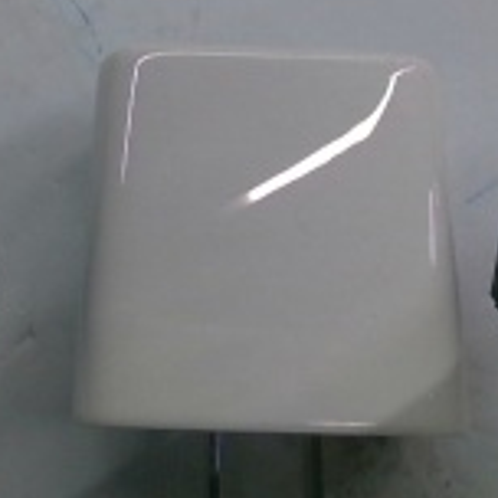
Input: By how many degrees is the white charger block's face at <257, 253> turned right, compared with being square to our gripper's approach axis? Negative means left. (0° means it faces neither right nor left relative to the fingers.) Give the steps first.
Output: Normal (right, down, forward): (0.13, -0.22, -0.97)
Fingers: (-0.09, -0.39, 0.92)
Result: 3
